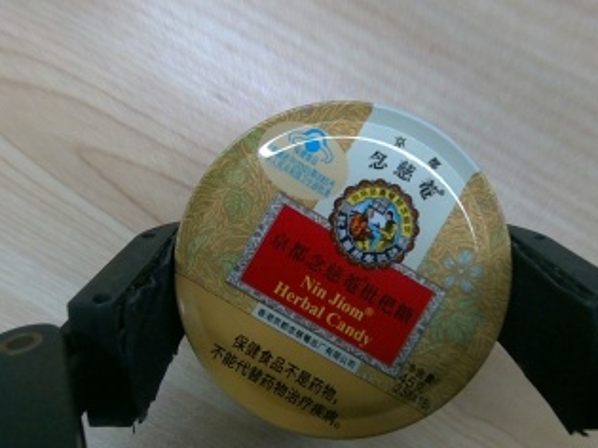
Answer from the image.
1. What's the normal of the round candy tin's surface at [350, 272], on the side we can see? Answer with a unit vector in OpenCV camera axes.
x=-0.02, y=0.07, z=-1.00
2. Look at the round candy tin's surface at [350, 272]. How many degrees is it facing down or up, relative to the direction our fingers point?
Up by 15 deg.
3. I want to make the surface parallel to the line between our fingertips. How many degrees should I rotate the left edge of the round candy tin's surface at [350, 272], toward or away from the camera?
Turn it toward the camera by 1 deg.
